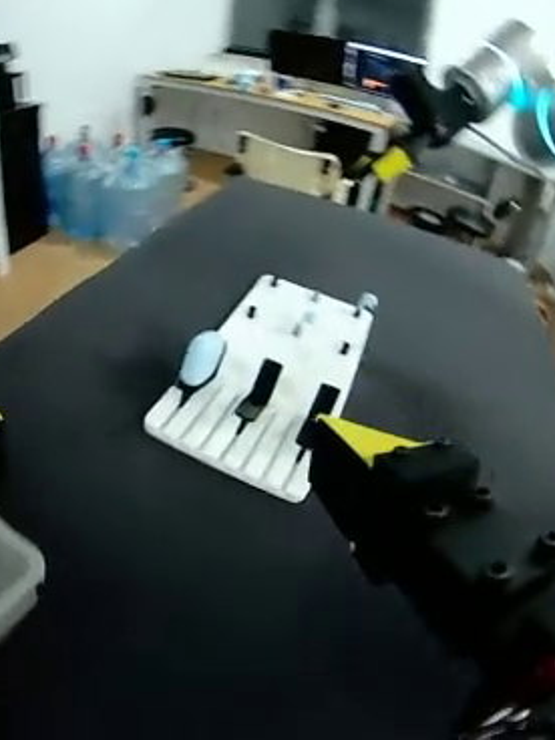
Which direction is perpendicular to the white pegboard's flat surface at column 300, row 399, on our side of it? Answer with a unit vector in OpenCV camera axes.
[0.21, -0.70, -0.68]
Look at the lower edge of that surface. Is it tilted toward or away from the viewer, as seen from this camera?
toward
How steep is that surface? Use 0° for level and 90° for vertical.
0 degrees
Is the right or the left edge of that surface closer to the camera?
left
